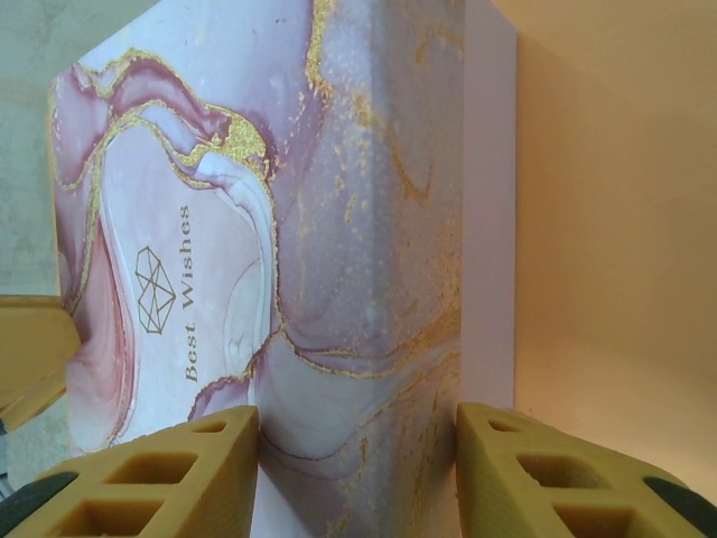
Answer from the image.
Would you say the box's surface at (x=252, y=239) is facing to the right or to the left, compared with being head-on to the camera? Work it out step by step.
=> Normal (right, down, forward): x=-0.63, y=0.07, z=-0.77
Result: left
